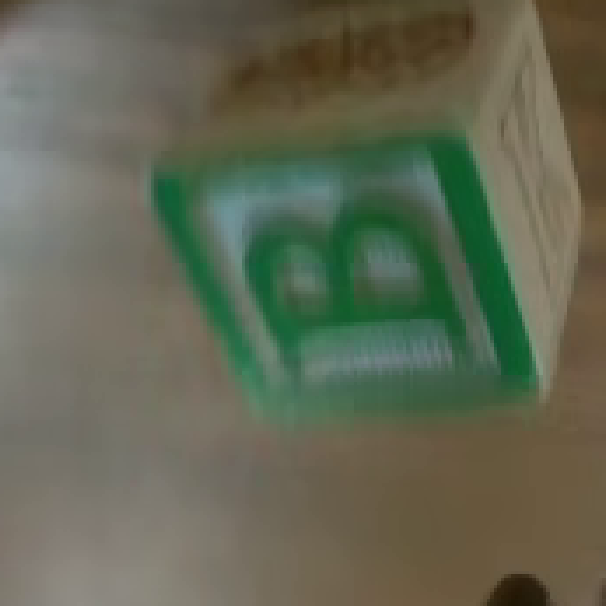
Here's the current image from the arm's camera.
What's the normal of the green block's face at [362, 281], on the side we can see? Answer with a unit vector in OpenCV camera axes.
(-0.30, 0.61, -0.74)
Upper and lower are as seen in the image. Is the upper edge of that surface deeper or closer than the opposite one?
Closer.
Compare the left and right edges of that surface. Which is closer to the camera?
The right edge.
